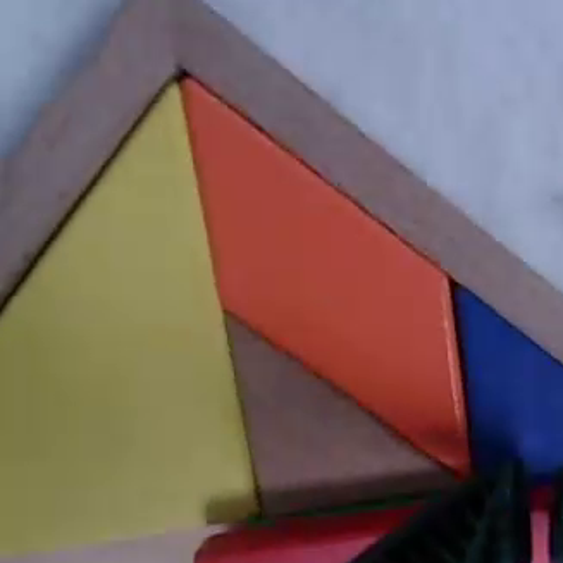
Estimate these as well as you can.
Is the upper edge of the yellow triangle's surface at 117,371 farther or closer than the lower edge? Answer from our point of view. closer
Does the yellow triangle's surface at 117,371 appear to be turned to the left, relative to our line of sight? yep
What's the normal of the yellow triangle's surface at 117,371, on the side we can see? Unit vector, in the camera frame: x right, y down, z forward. x=-0.12, y=0.14, z=-0.98
